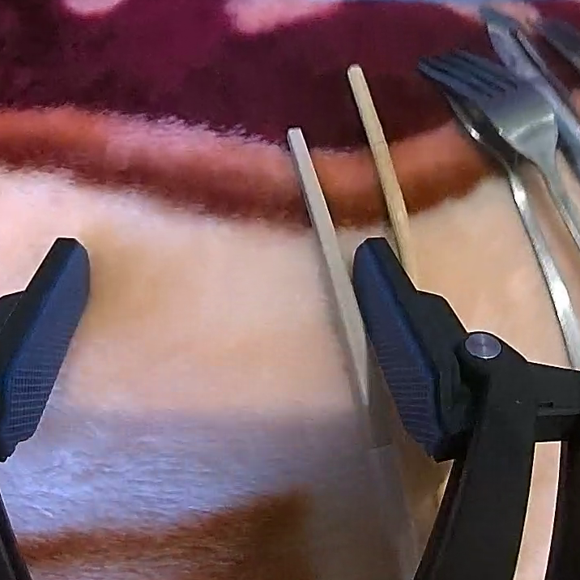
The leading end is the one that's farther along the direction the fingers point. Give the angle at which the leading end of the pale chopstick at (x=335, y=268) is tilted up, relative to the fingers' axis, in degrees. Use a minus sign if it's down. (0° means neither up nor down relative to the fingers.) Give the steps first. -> Ends: upper (x=293, y=128); lower (x=372, y=409)
Axis, lower to upper (right, down, forward): [-0.23, -0.95, 0.23]
Fingers: [-0.13, -0.57, 0.81]
Result: 40
